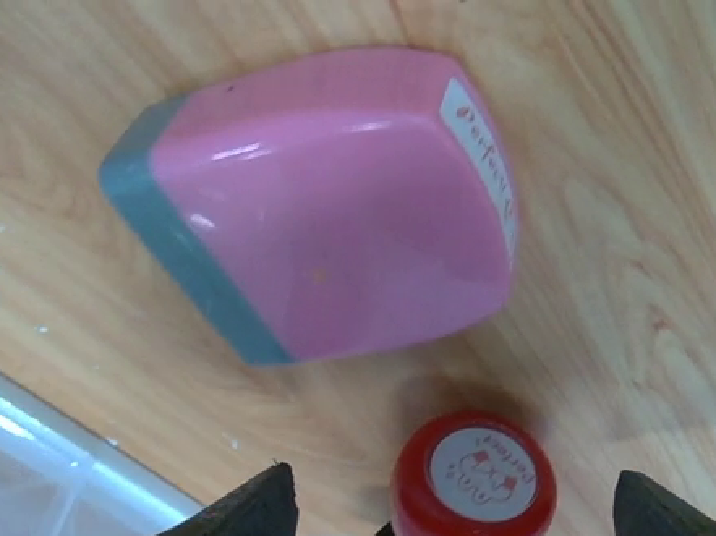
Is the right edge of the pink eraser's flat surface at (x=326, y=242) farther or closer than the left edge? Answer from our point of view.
closer
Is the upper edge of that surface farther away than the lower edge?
no
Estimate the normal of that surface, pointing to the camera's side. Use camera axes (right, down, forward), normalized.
[-0.23, 0.64, -0.73]
